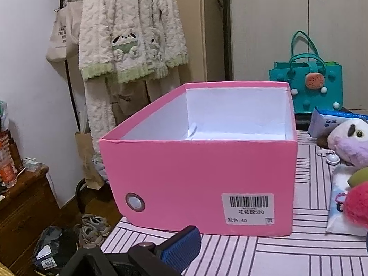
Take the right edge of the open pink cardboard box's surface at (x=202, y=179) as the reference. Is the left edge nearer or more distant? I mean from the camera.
more distant
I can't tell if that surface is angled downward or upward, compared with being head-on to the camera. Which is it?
down
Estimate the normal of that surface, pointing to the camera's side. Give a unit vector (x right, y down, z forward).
(-0.33, 0.40, -0.86)
